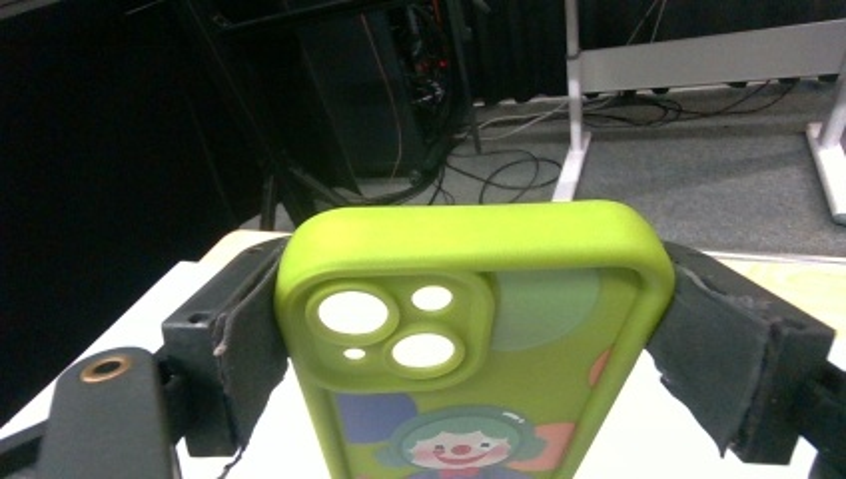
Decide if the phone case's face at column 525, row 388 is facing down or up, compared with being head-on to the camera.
Down
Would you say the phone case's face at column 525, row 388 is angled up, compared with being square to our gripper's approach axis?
No
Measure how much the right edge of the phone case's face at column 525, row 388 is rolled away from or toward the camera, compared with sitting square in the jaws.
Away by 3°
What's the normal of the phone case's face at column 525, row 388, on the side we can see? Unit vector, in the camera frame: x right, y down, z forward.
x=0.05, y=0.58, z=-0.81
